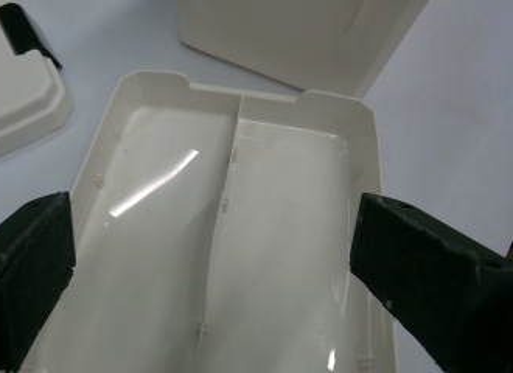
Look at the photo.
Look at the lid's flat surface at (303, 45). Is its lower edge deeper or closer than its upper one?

Deeper.

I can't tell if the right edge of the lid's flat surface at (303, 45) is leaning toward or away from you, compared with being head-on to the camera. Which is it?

Toward.

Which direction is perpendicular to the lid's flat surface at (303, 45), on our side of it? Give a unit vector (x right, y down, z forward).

(-0.42, 0.78, -0.46)

